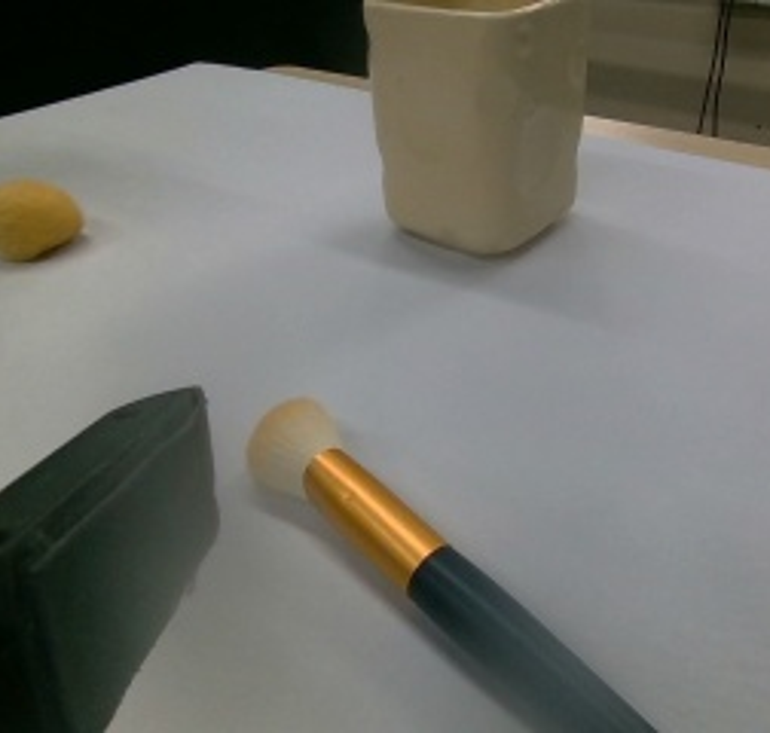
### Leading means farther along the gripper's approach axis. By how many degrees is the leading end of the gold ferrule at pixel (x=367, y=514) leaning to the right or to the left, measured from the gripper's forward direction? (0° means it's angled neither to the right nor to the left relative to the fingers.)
Left by 47°.

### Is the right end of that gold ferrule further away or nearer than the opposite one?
Nearer.

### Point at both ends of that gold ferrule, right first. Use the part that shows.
(x=422, y=568) and (x=312, y=460)

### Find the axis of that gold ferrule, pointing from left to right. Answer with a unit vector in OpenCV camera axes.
[0.63, 0.49, -0.61]

